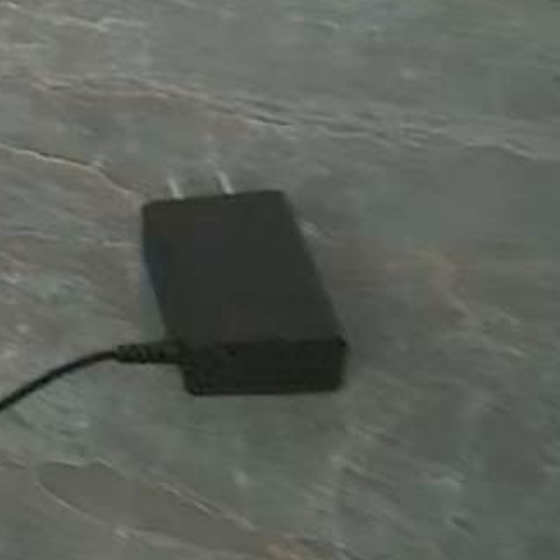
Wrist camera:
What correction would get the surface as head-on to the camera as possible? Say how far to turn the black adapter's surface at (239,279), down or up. Turn it down by 36 degrees.
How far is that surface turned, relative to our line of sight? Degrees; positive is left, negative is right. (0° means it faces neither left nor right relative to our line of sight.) -5
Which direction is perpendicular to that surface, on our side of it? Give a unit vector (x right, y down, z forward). x=0.09, y=-0.58, z=-0.81
